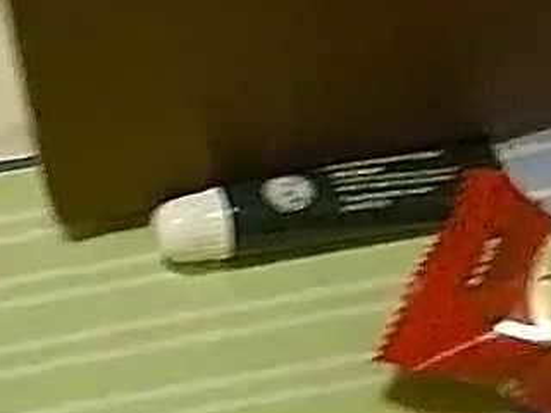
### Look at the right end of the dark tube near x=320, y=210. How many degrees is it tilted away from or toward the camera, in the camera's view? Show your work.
Ends: right x=487, y=178; left x=153, y=244
Axis, left to right (right, down, forward): x=0.95, y=-0.19, z=0.24
Result: 16° away

